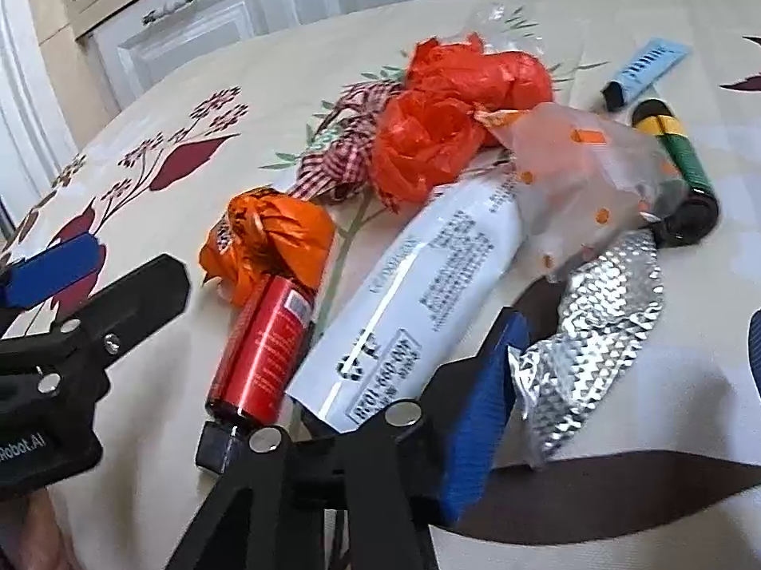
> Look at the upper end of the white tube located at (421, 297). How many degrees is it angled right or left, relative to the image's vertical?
39 degrees right
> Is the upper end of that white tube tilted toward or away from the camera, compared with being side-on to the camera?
Away from the camera
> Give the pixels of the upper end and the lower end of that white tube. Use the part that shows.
(527, 171) and (323, 427)
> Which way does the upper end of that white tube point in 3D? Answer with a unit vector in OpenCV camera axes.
x=0.61, y=-0.65, z=0.46
